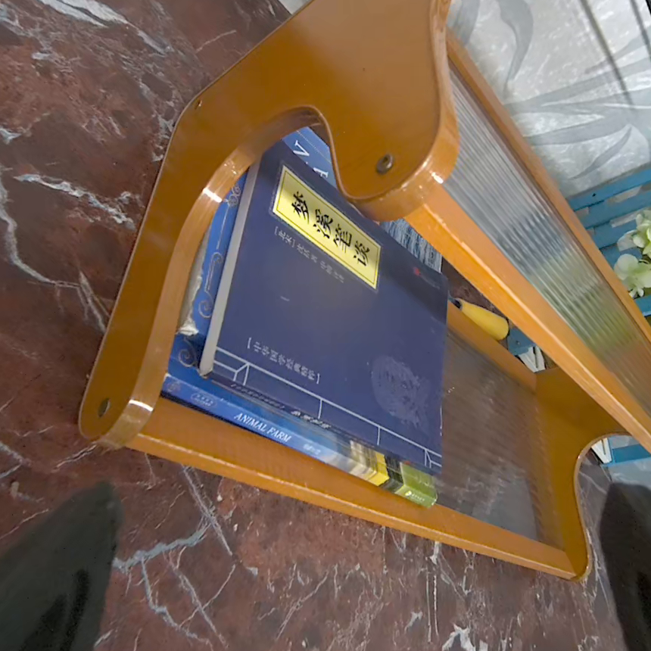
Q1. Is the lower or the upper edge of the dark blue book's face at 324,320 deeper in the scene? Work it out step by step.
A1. Normal (right, down, forward): [0.73, -0.19, -0.65]
Result: the upper edge

